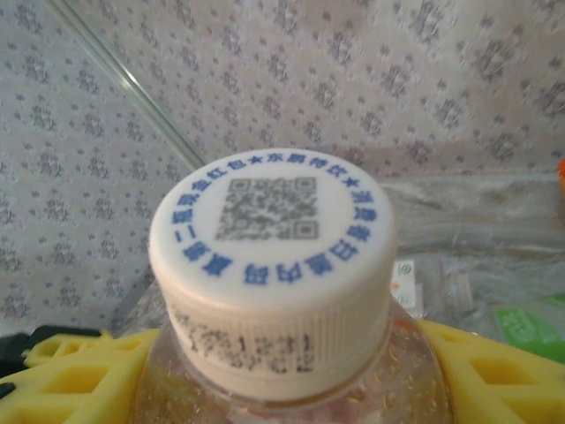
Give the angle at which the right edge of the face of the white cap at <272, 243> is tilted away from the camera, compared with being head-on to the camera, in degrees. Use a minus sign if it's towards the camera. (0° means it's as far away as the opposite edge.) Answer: -4
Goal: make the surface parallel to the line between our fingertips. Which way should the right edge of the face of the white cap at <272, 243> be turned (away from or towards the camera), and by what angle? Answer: turn it 1 degree away from the camera
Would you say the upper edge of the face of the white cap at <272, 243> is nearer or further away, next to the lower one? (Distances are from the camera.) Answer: further away
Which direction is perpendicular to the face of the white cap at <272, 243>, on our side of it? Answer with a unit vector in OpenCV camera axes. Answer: [-0.03, -0.74, -0.67]
